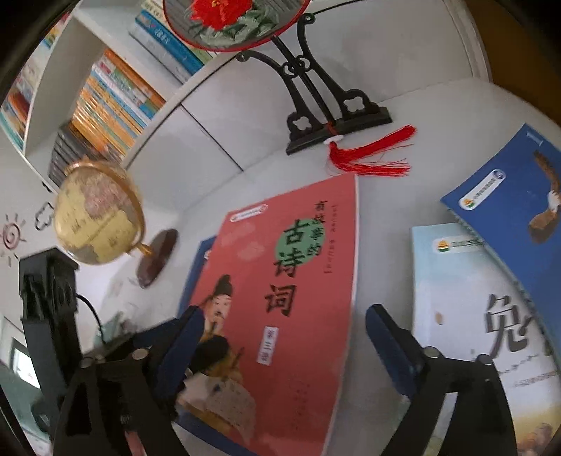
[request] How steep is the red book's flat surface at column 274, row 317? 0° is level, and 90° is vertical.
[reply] 2°.
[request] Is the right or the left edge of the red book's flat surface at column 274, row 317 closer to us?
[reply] The right edge.
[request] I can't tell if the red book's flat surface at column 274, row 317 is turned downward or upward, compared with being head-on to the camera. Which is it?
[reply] Upward.
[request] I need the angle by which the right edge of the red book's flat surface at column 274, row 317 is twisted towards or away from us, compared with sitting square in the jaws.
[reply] 32° towards us.
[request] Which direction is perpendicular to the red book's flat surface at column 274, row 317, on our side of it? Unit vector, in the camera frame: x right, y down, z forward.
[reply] [-0.53, -0.59, -0.61]
